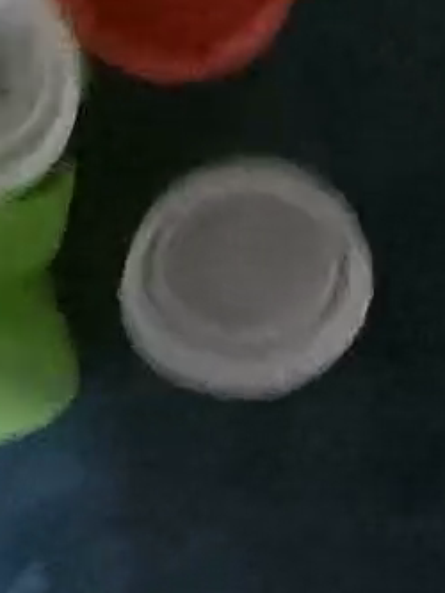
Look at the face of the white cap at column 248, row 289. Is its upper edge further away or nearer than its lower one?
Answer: Nearer
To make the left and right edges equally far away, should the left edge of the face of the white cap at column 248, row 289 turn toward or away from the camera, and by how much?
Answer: 0°
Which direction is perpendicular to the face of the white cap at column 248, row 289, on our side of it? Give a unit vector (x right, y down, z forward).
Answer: [-0.03, 0.38, -0.92]
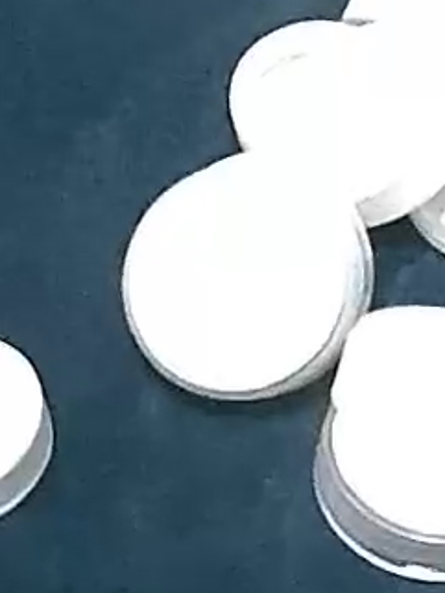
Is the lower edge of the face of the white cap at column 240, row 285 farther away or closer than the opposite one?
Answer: Closer
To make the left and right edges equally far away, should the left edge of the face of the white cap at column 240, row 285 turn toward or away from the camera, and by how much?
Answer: Turn it toward the camera by 3°
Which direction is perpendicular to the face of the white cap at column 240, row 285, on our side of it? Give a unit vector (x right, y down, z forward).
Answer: [-0.07, -0.35, -0.94]
